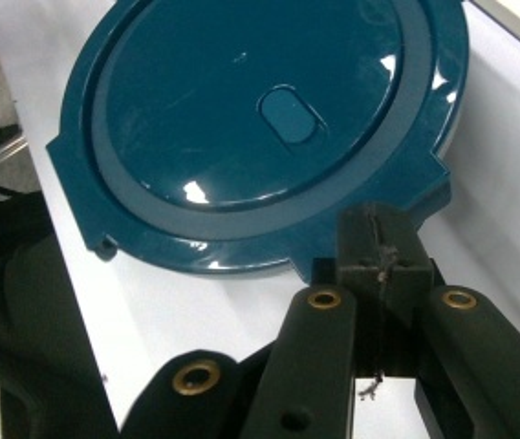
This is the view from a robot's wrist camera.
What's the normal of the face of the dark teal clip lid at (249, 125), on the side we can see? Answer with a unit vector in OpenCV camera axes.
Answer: [-0.33, -0.29, -0.90]
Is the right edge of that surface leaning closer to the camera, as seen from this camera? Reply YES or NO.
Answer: YES
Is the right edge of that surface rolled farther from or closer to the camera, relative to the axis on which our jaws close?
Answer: Closer
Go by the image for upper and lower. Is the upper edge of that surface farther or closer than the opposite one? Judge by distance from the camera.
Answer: Farther
